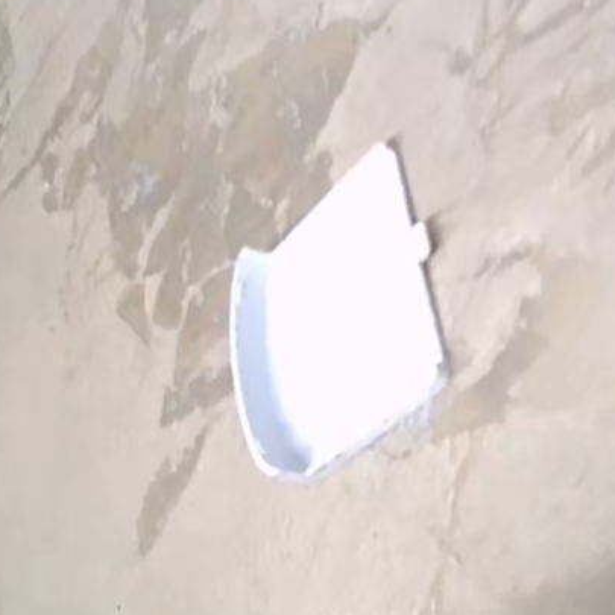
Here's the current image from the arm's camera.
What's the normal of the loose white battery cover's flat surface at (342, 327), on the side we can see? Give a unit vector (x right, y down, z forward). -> (-0.75, -0.30, -0.60)
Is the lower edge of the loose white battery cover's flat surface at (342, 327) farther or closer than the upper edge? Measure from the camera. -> Closer.
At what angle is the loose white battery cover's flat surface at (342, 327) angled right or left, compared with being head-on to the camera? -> 49 degrees left.
